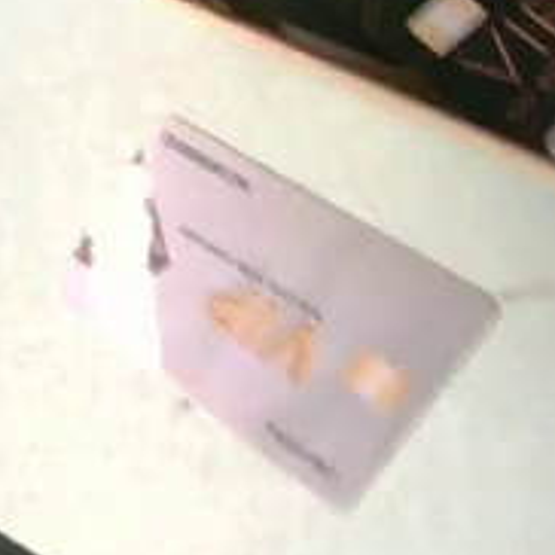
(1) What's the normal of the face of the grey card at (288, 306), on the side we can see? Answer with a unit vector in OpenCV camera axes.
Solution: x=-0.37, y=-0.13, z=-0.92
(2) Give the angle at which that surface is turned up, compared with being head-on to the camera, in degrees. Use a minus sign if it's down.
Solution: 7
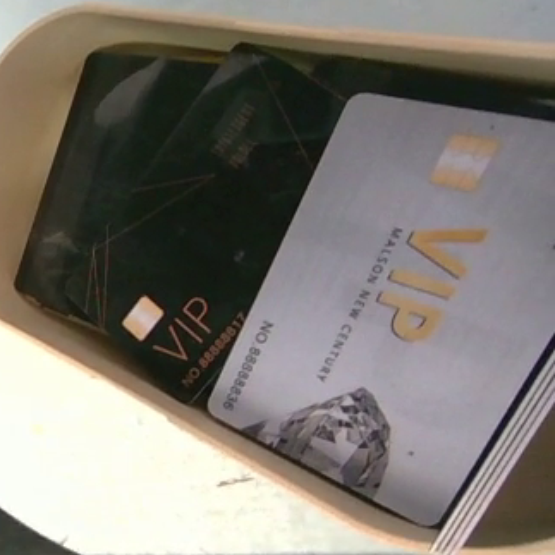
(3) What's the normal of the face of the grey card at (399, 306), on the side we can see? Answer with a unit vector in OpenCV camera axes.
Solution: x=-0.37, y=-0.08, z=-0.93
